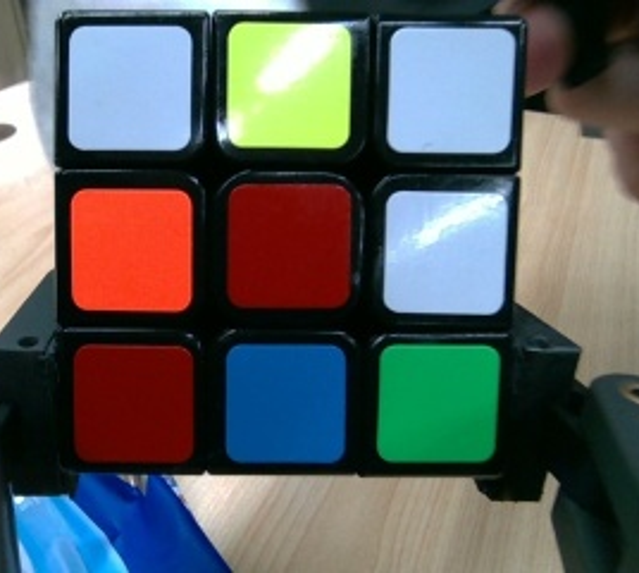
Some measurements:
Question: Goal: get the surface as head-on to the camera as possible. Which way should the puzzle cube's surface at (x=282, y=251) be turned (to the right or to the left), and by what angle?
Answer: turn it to the left by 6 degrees

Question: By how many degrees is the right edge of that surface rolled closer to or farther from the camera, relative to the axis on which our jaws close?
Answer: closer to the camera by 3 degrees

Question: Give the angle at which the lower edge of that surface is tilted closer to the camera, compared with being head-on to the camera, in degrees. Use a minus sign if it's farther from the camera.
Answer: -3

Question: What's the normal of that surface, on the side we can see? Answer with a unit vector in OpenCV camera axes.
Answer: x=0.17, y=0.12, z=-0.98

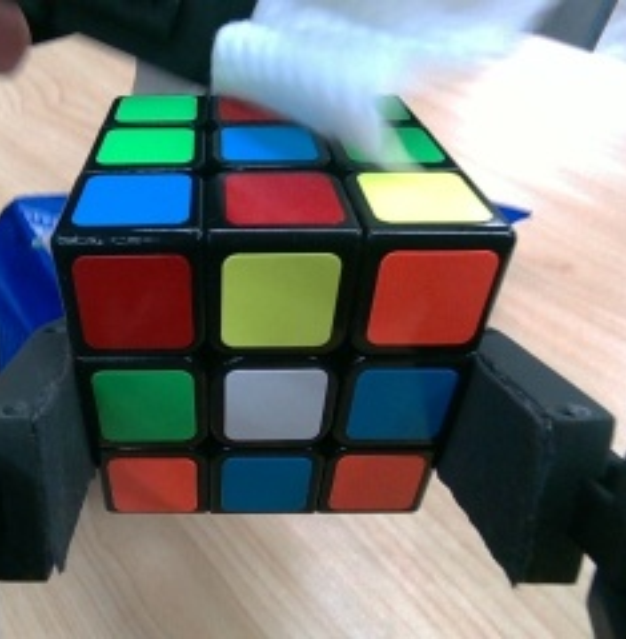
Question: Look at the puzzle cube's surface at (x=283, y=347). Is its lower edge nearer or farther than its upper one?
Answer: farther

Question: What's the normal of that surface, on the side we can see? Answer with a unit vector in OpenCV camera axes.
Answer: x=0.14, y=0.53, z=-0.84

